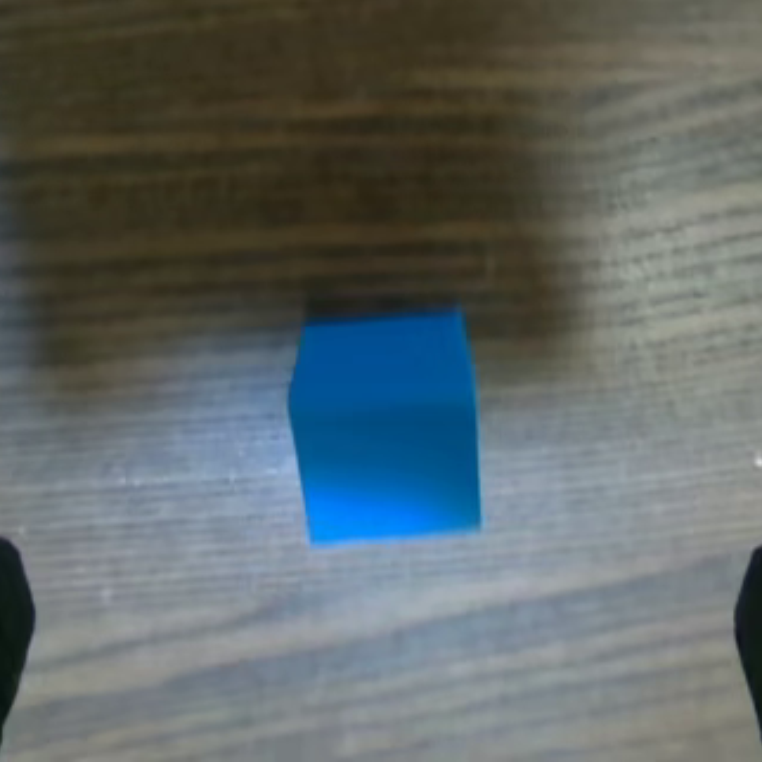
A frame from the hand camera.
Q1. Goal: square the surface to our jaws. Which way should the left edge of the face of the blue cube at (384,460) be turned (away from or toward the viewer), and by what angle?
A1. Turn it away from the viewer by 1 degree.

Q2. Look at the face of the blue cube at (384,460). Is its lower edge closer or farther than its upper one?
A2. Farther.

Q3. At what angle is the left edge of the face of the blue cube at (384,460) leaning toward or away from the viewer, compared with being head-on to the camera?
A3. 0 degrees.

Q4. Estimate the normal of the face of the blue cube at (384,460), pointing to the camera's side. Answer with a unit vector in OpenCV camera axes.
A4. x=-0.01, y=0.46, z=-0.89

